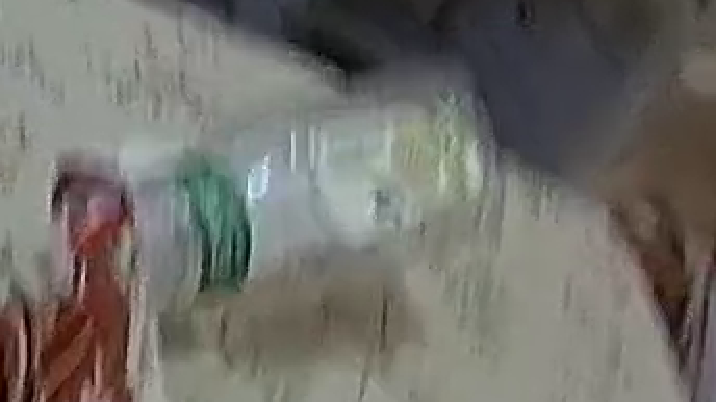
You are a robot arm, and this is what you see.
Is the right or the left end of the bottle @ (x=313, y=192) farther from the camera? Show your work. Ends: left (x=131, y=244); right (x=492, y=137)
Axis, right to left (right, down, forward): x=-0.77, y=0.21, z=-0.60
Result: Right
